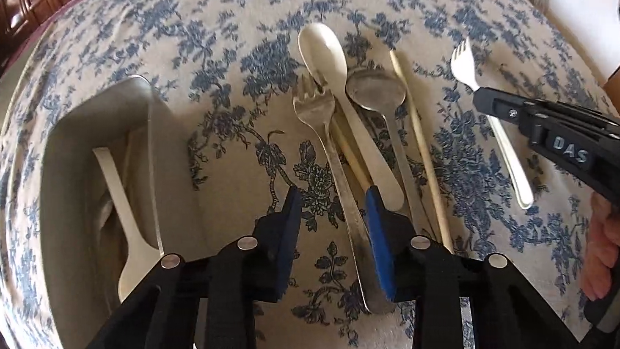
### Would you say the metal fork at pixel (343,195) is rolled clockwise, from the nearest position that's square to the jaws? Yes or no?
No.

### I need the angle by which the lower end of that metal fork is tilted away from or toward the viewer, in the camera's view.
Toward the viewer by 14°.

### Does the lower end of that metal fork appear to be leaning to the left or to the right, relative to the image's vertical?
To the right.

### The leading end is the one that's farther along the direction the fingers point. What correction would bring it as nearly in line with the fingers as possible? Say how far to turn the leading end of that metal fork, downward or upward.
Turn it downward by 47°.

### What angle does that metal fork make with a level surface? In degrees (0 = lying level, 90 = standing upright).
2°.

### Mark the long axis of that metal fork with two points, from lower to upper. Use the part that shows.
(383,314) and (305,75)

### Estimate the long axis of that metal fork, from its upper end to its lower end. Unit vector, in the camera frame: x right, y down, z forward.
[0.26, 0.92, -0.31]

